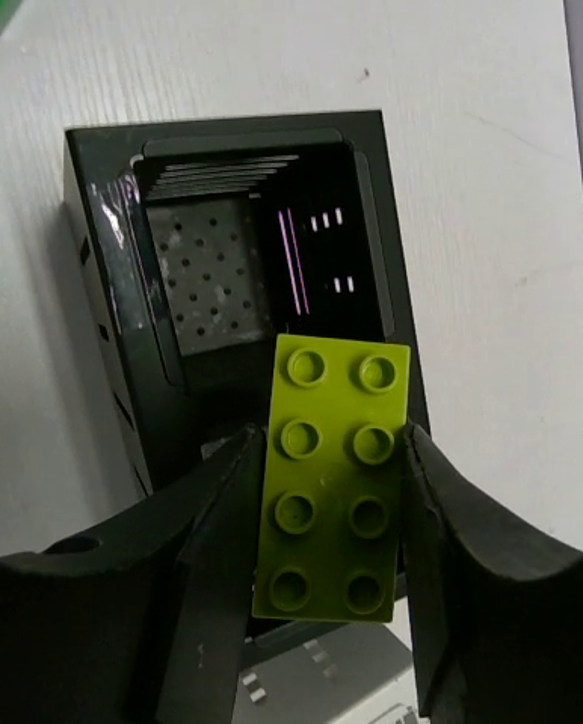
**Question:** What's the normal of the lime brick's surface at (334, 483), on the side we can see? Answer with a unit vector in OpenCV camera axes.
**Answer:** [-0.05, -0.18, -0.98]

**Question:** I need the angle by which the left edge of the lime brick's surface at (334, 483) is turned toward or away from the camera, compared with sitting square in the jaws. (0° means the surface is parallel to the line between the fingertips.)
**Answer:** 3 degrees toward

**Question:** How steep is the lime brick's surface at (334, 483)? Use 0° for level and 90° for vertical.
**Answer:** 28 degrees

